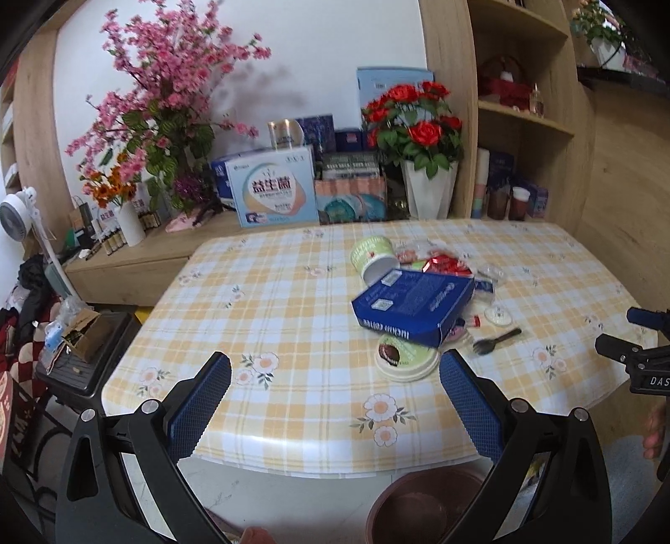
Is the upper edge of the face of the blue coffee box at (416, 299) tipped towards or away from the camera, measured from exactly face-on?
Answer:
Away.
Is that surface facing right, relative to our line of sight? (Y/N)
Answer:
N
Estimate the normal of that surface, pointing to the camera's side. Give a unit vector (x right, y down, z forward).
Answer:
x=-0.36, y=-0.86, z=-0.35
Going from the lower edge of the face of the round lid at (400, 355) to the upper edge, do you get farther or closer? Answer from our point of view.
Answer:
Farther.
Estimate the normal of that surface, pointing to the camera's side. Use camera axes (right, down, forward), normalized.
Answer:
x=-0.28, y=-0.80, z=-0.53
